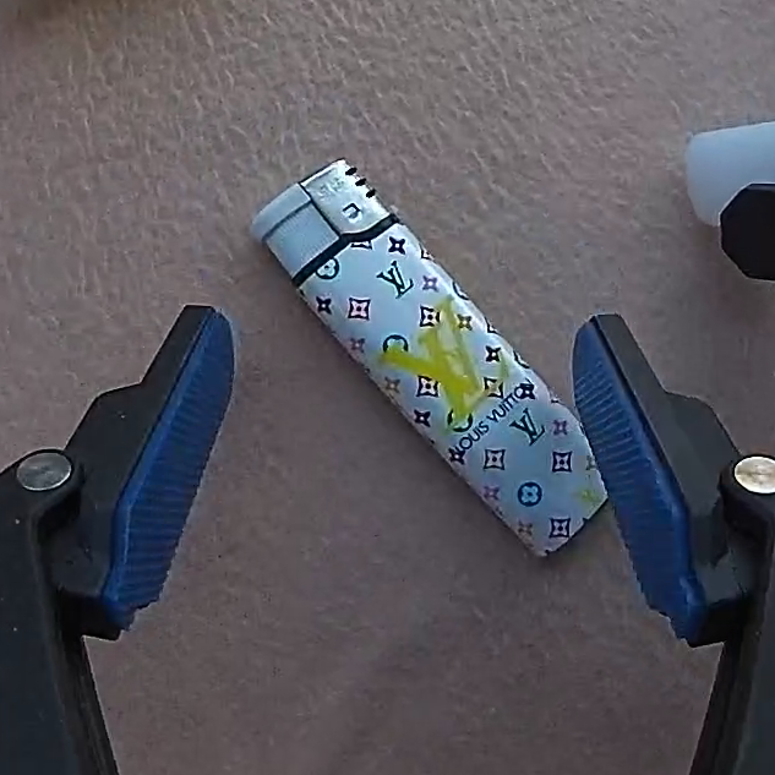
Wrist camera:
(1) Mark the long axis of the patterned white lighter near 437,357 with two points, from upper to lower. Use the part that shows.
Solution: 295,182 and 585,527
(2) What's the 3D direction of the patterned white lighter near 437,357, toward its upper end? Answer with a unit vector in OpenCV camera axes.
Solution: (-0.63, -0.78, -0.04)
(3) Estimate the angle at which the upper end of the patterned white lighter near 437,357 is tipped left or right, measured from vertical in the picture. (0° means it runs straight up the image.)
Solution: 40 deg left
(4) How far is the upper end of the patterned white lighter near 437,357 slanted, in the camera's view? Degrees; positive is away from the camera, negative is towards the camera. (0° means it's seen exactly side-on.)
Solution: -3
